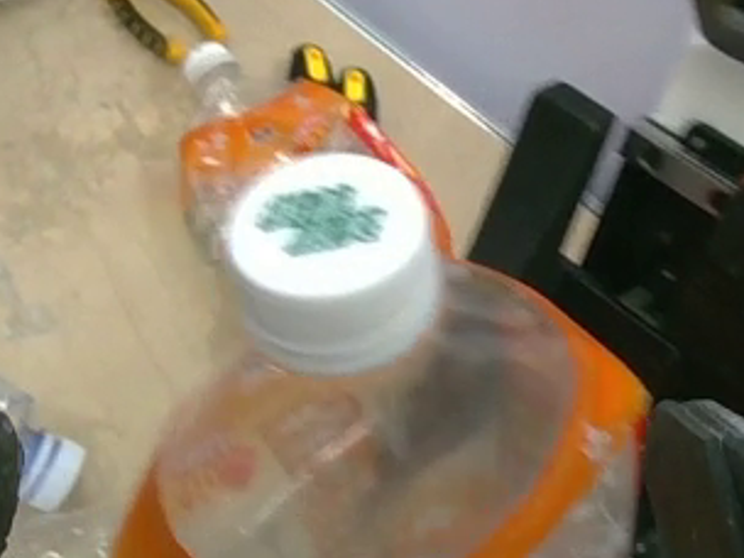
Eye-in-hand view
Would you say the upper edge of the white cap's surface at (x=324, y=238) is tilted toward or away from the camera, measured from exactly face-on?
away
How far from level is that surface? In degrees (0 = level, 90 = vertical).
30 deg
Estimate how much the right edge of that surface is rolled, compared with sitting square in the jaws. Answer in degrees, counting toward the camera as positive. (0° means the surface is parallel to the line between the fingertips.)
4
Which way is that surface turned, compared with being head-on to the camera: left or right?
left
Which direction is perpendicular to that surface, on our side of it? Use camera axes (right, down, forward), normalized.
[-0.08, -0.58, -0.81]
